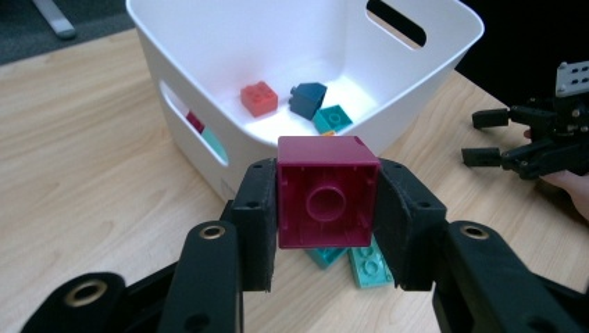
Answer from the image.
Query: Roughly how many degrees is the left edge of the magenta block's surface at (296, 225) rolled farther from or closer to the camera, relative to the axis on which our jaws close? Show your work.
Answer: Normal (right, down, forward): (0.03, 0.19, -0.98)
Line between the fingertips: (1.00, 0.00, 0.00)
Result: Closer by 2 degrees
